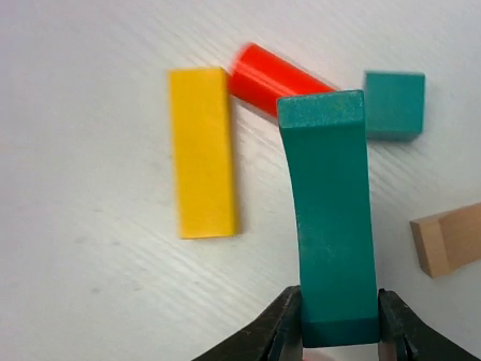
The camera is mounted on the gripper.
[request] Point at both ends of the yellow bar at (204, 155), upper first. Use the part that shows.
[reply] (193, 68) and (215, 237)
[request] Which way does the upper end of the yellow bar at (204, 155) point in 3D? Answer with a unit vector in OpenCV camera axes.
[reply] x=-0.11, y=-0.99, z=0.09
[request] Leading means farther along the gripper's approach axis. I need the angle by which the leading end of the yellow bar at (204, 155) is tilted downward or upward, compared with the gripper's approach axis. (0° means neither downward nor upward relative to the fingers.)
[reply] Upward by 45°
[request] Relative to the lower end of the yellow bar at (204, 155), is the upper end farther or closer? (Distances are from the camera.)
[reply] Farther
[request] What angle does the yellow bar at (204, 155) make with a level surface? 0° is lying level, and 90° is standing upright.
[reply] 0°
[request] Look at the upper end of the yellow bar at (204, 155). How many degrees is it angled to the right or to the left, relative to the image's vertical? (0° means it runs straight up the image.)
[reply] To the left by 7°
